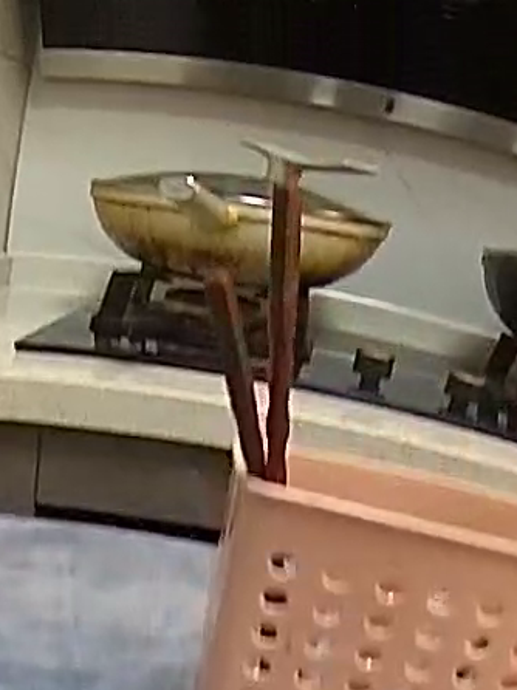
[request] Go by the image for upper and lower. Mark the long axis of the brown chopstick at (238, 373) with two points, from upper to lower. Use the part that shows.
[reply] (216, 268) and (259, 479)
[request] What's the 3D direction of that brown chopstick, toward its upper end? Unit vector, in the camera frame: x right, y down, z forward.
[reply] x=-0.15, y=-0.91, z=-0.38
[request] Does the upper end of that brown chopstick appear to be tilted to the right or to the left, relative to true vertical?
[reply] to the left
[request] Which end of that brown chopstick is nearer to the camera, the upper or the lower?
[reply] the upper end
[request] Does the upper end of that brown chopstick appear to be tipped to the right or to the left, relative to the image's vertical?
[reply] to the left
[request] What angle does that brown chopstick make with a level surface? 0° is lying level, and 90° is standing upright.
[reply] 66°
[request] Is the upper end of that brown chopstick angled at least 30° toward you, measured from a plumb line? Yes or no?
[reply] no
